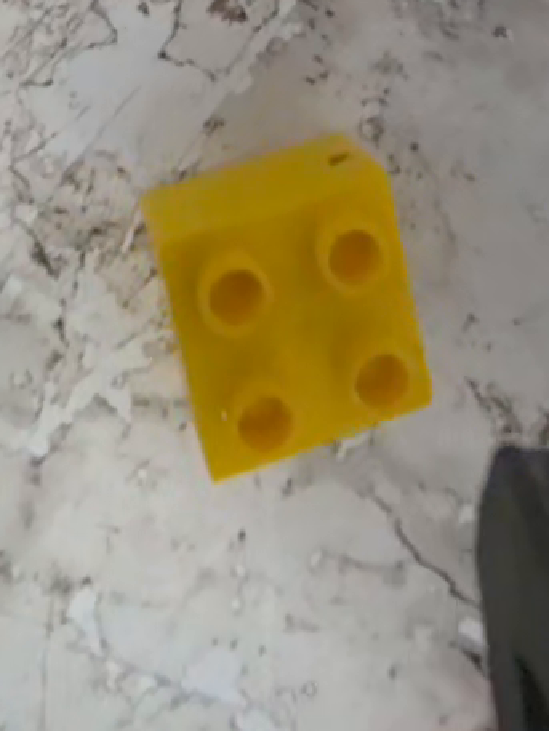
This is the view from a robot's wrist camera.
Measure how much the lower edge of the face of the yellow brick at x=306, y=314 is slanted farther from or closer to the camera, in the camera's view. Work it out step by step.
Normal (right, down, forward): [0.23, 0.39, -0.89]
Result: Farther from the camera by 21°.
